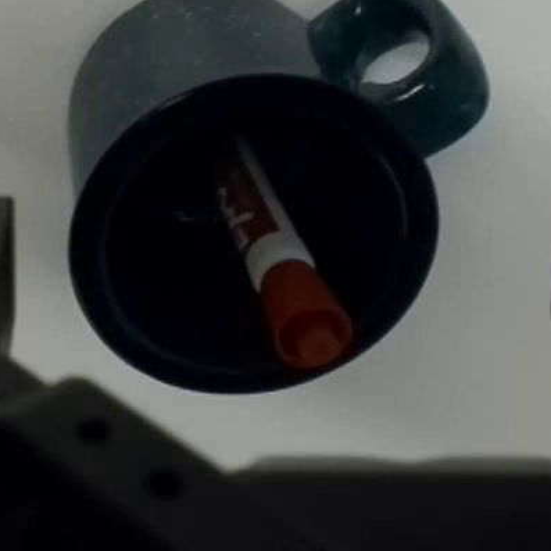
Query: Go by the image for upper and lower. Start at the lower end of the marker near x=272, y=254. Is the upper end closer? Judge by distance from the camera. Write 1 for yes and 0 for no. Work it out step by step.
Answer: Ends: upper x=220, y=148; lower x=325, y=365
Axis, lower to upper (right, down, forward): (-0.28, -0.60, 0.75)
Result: 0
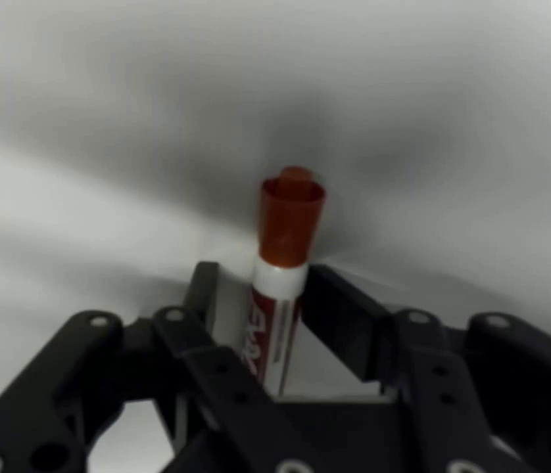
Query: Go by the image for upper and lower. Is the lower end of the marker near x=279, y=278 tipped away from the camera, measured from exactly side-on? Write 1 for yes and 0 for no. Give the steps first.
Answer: Ends: lower x=260, y=392; upper x=297, y=166
Axis, upper to lower (right, down, forward): (-0.13, 0.88, 0.46)
Result: 1
